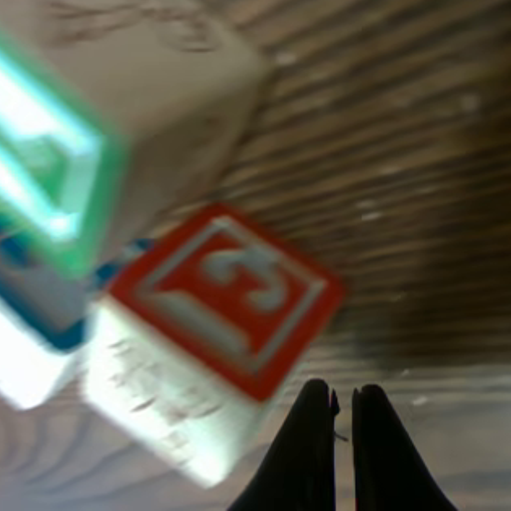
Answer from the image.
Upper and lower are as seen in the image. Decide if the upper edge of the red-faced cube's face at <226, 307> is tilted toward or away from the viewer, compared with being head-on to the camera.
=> away
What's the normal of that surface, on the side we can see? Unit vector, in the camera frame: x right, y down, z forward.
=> (0.27, -0.58, -0.77)
